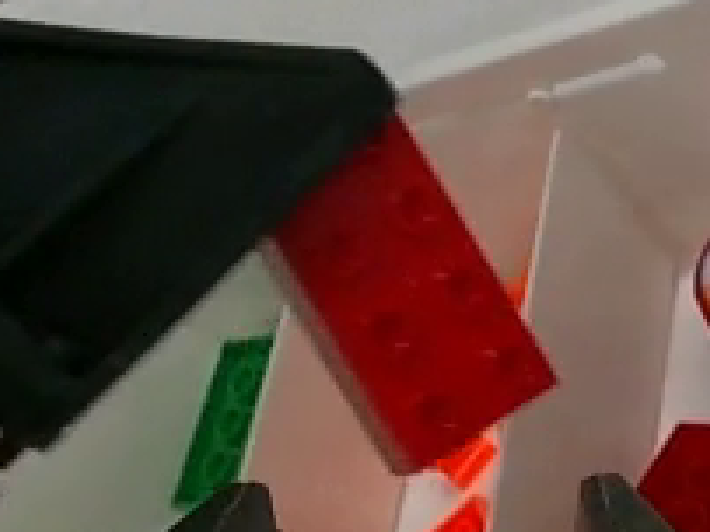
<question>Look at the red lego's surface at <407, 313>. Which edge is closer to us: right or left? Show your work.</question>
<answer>Normal (right, down, forward): x=0.18, y=-0.07, z=-0.98
Result: Left</answer>
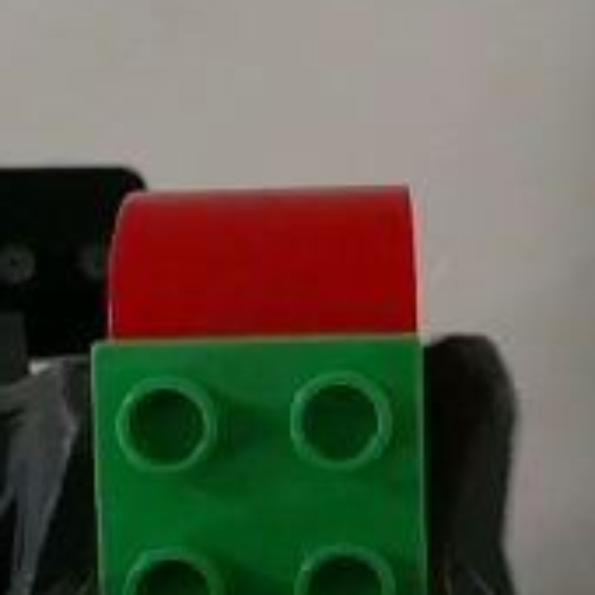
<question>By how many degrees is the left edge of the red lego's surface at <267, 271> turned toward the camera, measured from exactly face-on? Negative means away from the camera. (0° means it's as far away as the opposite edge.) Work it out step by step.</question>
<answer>Normal (right, down, forward): x=0.00, y=-0.55, z=-0.83
Result: -1</answer>
